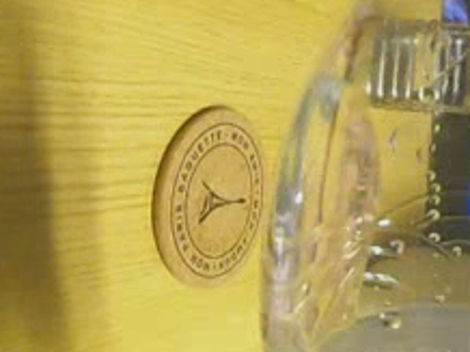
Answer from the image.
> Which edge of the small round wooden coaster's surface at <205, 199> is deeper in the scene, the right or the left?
the right edge
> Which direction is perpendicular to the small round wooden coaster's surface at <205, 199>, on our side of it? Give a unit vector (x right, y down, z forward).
x=0.83, y=-0.01, z=-0.55
